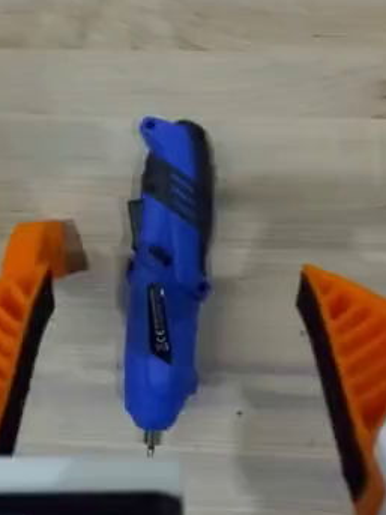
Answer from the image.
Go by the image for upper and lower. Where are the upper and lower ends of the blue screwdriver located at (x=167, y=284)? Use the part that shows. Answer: (x=182, y=120) and (x=150, y=455)
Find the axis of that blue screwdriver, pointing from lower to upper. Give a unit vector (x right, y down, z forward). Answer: [0.09, -1.00, 0.00]
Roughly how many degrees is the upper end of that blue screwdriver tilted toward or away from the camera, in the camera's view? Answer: toward the camera by 3 degrees
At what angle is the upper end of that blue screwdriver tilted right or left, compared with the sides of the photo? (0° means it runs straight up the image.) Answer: right by 5 degrees
